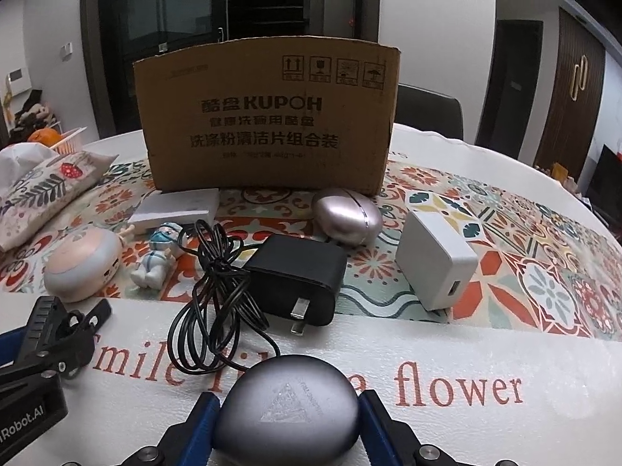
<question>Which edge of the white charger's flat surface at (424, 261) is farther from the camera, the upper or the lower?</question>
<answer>the lower edge</answer>
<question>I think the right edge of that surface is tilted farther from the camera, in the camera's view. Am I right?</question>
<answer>no</answer>
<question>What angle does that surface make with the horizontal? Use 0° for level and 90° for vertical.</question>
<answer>90°</answer>
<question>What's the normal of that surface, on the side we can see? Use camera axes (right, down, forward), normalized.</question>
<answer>[-0.96, 0.10, -0.25]</answer>
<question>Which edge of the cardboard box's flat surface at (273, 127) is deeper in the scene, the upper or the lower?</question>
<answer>the lower edge</answer>
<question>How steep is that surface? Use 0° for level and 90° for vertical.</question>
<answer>88°</answer>
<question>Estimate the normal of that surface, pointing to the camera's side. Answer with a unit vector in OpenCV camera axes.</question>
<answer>[-0.04, 0.59, -0.81]</answer>
